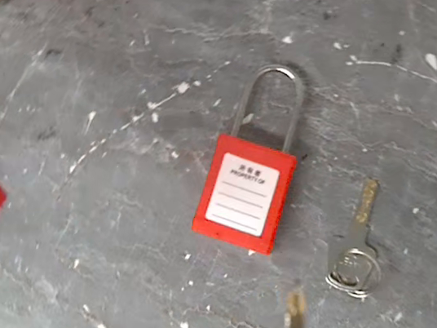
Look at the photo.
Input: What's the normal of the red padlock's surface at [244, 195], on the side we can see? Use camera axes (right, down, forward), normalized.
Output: x=-0.09, y=-0.17, z=-0.98
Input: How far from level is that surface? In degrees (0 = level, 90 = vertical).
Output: 0 degrees
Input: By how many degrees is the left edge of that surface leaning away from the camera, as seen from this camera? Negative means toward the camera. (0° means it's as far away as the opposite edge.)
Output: 3
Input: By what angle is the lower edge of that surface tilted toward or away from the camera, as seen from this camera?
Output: 7 degrees toward the camera
